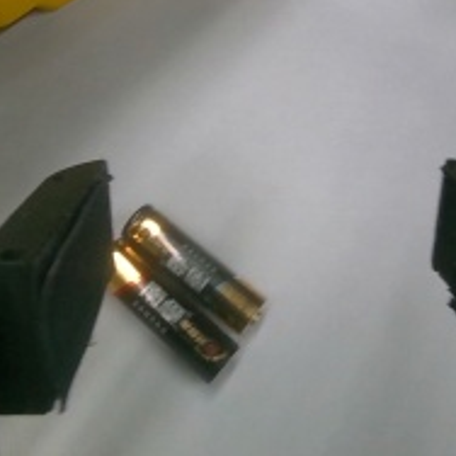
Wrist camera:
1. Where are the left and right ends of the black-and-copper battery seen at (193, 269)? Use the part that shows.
(129, 220) and (258, 319)
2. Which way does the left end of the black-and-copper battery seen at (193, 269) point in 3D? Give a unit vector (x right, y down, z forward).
x=-0.80, y=-0.59, z=0.07
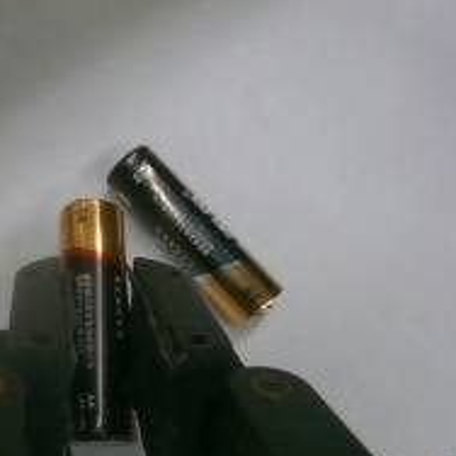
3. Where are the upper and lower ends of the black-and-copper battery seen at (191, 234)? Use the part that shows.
(123, 158) and (262, 314)
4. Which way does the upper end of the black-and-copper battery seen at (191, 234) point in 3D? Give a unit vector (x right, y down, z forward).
x=-0.66, y=-0.75, z=0.06
